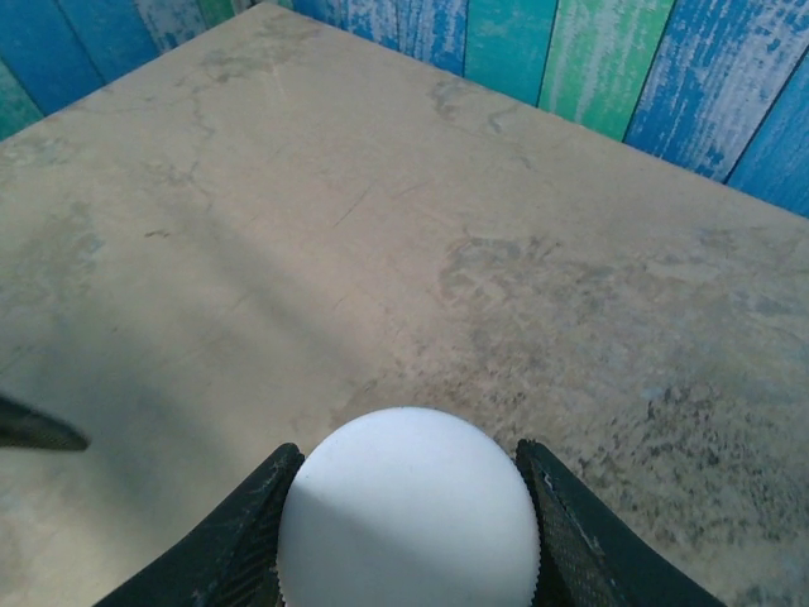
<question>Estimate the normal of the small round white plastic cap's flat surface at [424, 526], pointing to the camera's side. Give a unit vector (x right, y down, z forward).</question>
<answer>(0.00, -0.43, -0.90)</answer>
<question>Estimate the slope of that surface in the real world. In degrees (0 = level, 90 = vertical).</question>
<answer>10°</answer>
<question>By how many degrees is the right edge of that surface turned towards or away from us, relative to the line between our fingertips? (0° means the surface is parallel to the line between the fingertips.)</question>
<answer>away from us by 2°</answer>
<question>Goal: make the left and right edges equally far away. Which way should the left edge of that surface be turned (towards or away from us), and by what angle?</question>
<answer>turn it away from us by 2°</answer>
